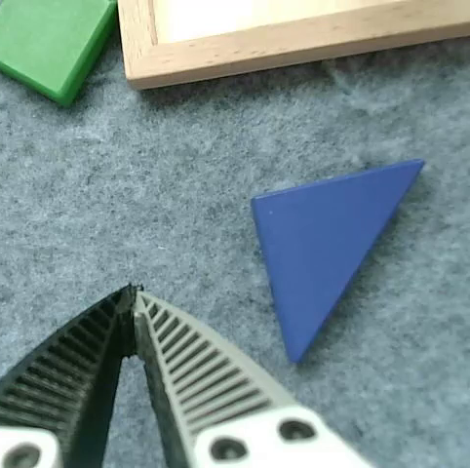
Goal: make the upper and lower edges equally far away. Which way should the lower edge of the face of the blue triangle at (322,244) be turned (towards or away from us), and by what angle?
Turn it away from us by 2°.
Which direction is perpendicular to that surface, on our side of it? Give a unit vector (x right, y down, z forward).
(0.02, -0.05, -1.00)
